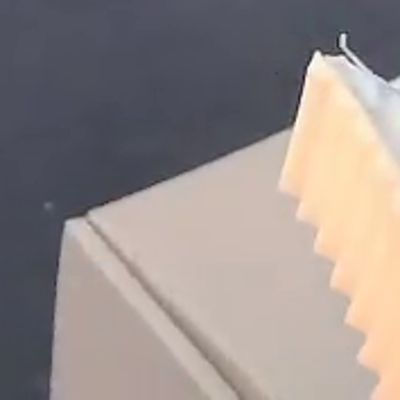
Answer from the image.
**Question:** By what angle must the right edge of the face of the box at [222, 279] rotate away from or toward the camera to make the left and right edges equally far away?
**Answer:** turn it 9 deg toward the camera

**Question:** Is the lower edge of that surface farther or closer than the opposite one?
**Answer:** closer

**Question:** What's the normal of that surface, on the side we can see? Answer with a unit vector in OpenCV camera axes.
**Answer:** [0.09, -0.74, -0.67]

